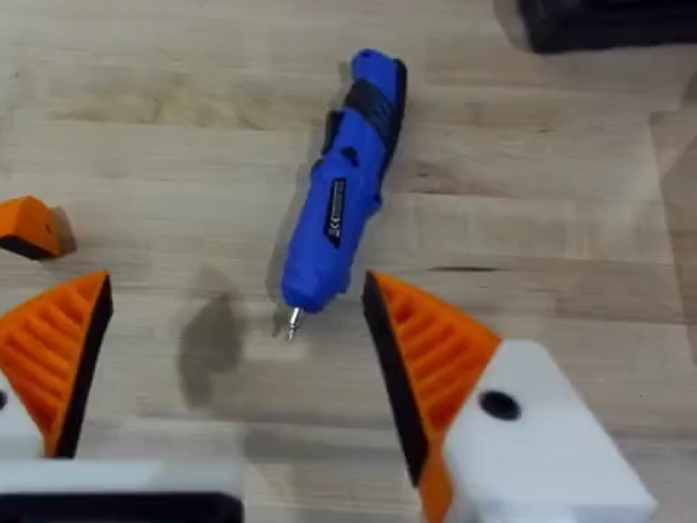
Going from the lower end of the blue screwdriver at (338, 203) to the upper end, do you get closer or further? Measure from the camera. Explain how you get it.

Ends: upper (392, 55); lower (289, 339)
Axis, lower to upper (right, down, forward): x=0.32, y=-0.92, z=0.22
Result: Further.

